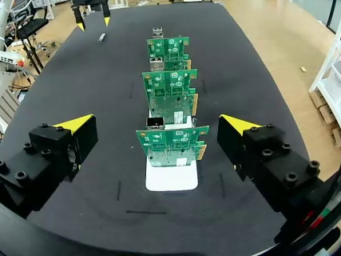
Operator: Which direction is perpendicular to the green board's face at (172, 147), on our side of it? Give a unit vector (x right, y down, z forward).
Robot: (0.04, 0.87, -0.49)
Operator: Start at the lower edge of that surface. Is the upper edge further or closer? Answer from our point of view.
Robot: Closer.
